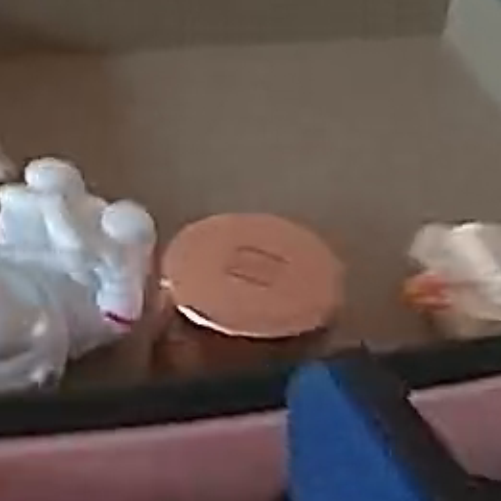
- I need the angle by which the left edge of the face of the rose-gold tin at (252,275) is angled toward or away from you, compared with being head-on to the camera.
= 11 degrees toward
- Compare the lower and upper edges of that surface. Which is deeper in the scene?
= upper
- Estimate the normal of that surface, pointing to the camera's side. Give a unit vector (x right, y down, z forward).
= [0.13, -0.73, -0.68]
